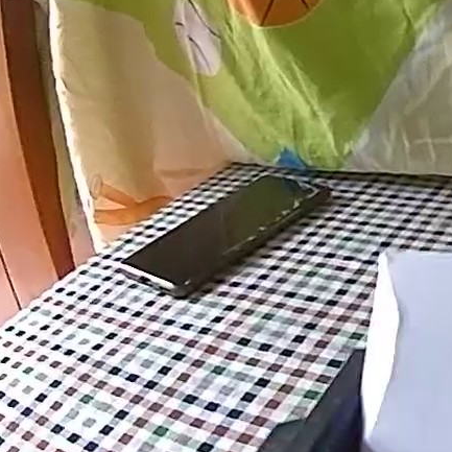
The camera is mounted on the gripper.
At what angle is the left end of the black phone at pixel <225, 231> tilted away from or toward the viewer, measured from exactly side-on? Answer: Toward the viewer by 32°
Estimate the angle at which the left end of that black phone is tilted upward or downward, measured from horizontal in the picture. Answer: Downward by 31°
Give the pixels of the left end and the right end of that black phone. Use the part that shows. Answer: <132, 288> and <320, 176>
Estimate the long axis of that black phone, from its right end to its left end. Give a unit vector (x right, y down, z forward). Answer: x=-0.75, y=0.41, z=-0.52
